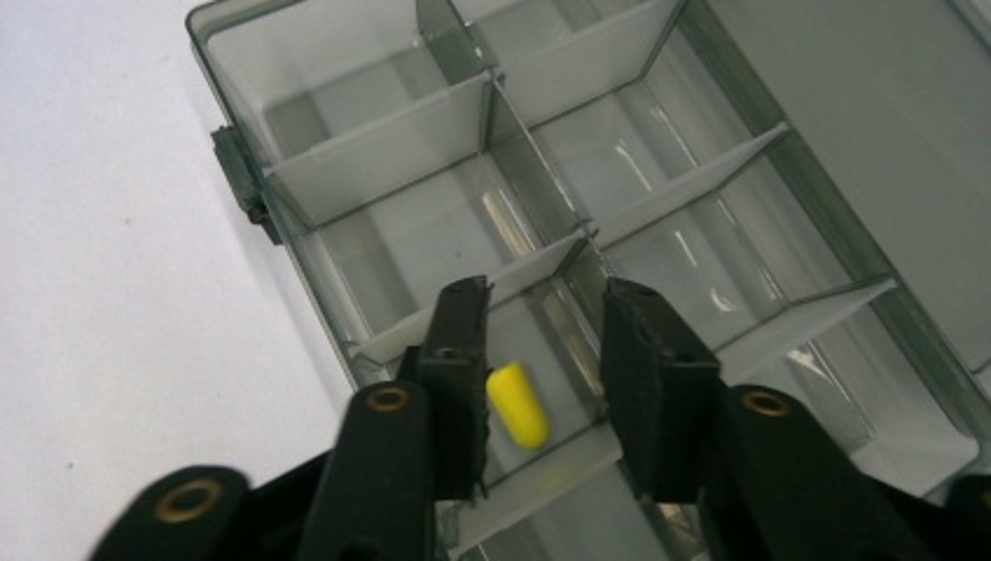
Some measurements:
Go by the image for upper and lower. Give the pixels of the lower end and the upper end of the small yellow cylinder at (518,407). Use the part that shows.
(538,446) and (499,368)
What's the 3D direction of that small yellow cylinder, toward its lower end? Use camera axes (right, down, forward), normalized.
[0.43, 0.89, 0.13]
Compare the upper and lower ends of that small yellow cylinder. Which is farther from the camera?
Lower.
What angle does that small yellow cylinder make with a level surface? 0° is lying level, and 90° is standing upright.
17°.
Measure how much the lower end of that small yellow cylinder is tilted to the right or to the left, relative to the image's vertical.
26° right.
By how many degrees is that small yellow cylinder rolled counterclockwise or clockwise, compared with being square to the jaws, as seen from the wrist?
26° CCW.
